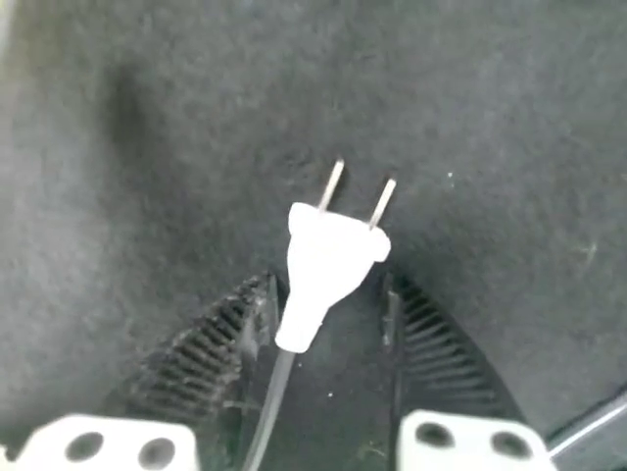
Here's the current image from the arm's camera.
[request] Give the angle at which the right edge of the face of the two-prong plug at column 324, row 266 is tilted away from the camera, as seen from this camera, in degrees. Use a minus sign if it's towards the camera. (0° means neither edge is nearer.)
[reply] -4
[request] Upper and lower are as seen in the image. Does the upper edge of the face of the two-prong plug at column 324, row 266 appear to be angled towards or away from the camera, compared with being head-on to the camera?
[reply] towards
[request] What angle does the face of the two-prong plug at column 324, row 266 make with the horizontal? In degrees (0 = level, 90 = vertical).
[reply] 2 deg
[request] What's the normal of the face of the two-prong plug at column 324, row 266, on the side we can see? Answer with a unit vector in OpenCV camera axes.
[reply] (-0.08, 0.42, -0.90)
